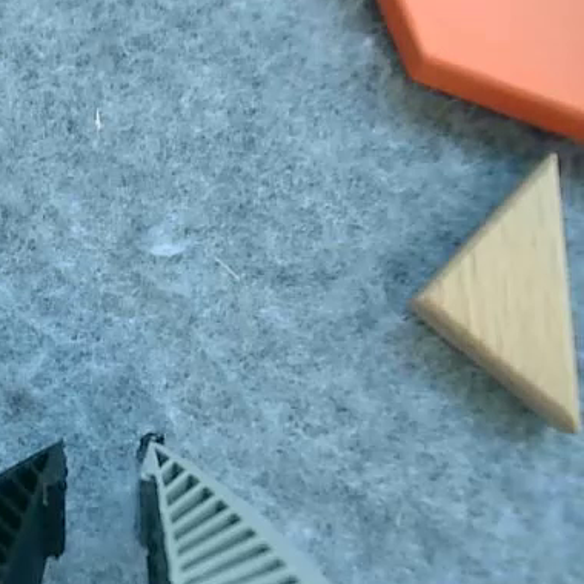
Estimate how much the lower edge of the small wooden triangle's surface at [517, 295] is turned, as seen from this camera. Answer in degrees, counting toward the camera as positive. 10
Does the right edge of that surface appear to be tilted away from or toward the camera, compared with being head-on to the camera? Away from the camera
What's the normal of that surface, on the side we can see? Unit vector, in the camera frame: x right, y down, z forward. [0.15, -0.17, -0.97]
